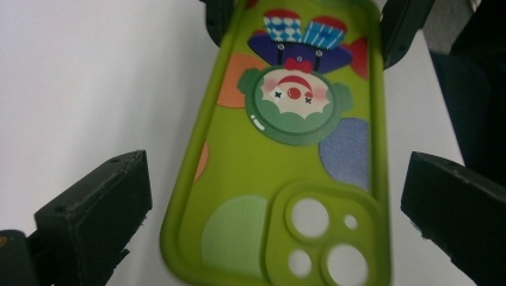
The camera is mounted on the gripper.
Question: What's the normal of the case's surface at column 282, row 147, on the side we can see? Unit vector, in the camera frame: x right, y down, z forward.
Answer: x=0.04, y=-0.39, z=-0.92

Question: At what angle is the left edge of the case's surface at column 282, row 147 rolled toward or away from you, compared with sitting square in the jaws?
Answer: Toward by 2°

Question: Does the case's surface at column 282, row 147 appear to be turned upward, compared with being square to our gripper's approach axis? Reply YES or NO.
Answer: YES

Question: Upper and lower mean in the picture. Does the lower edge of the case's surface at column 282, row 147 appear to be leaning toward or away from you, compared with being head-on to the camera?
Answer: Toward

